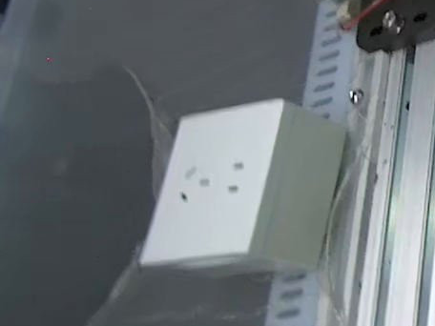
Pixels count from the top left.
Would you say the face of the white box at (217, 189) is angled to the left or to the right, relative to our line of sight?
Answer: To the left
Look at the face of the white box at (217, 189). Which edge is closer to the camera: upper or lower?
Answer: The lower edge
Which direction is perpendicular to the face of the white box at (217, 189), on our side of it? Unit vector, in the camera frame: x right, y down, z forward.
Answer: (-0.82, -0.31, -0.48)
